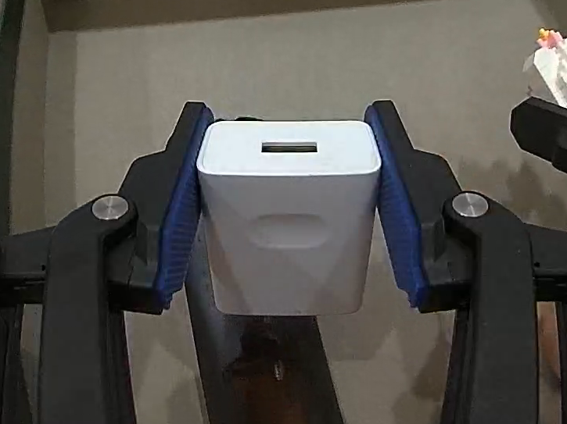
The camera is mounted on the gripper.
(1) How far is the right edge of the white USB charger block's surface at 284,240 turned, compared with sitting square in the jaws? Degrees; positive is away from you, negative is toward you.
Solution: -4
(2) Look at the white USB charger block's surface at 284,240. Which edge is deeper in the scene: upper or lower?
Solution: lower
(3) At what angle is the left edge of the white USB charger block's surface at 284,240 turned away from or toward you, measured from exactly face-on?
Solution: away by 5°
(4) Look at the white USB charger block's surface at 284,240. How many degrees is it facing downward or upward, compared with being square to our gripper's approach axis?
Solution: down by 1°
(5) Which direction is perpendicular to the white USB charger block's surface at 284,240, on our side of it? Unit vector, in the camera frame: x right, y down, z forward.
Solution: (-0.07, 0.67, -0.74)
